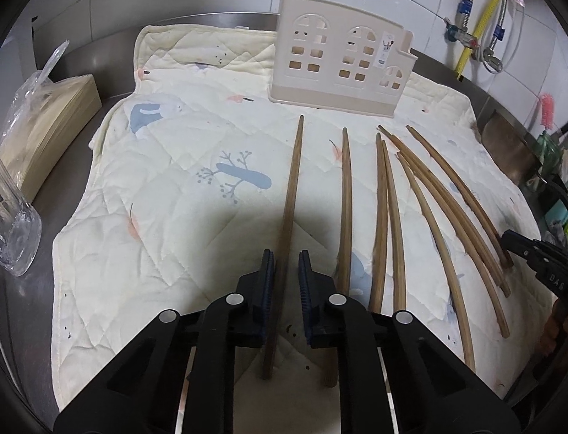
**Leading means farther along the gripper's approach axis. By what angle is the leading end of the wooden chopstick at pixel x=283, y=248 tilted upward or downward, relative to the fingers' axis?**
upward by 35 degrees

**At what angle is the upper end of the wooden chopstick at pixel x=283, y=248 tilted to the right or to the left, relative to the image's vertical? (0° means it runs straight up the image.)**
to the right by 8 degrees

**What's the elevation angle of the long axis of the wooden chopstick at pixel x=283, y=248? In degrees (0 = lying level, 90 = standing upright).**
0 degrees

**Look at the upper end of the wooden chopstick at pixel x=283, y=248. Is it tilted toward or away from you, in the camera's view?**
away from me

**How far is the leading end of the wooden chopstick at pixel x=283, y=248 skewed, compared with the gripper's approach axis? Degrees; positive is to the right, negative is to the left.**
8

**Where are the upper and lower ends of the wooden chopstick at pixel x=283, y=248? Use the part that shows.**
x=301, y=115 and x=265, y=379

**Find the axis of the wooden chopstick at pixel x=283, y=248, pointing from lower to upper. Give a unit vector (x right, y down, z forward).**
[0.12, -0.80, 0.58]

